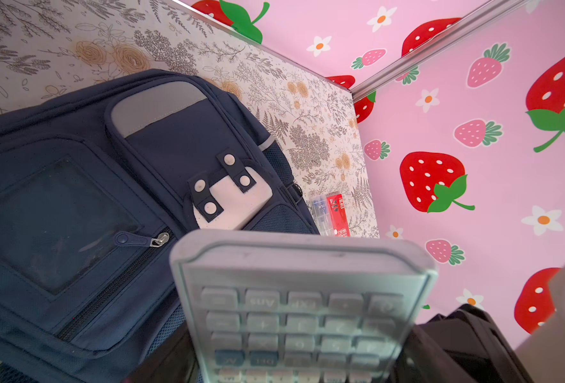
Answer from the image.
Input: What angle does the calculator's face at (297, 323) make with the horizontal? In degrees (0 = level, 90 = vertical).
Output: 56°
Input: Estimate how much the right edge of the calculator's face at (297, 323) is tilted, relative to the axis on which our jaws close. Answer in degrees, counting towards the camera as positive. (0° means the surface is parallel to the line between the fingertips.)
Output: 0
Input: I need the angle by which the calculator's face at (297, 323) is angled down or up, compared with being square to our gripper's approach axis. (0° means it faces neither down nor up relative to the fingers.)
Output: 0°
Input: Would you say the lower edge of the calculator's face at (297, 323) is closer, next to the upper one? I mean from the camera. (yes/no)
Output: no
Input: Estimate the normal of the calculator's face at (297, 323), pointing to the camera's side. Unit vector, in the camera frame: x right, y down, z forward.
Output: [-0.06, 0.41, -0.91]
